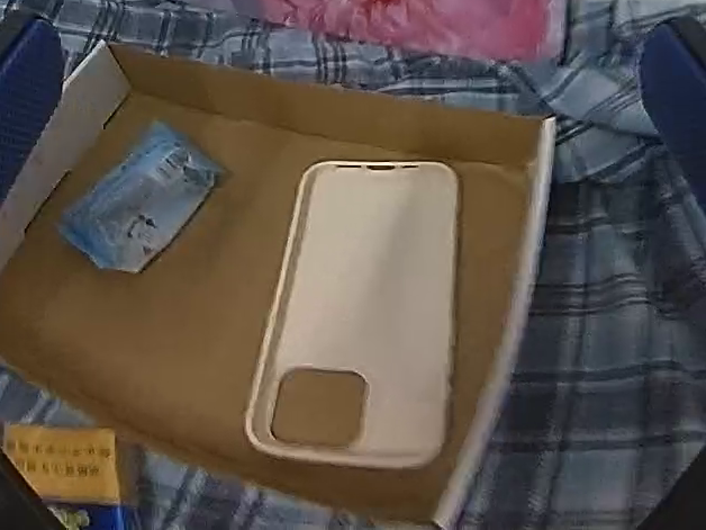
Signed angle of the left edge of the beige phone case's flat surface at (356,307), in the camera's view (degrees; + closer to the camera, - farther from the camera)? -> -9
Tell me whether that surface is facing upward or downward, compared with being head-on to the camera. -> Up
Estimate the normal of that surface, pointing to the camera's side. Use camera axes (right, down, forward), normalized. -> [-0.15, -0.44, -0.89]
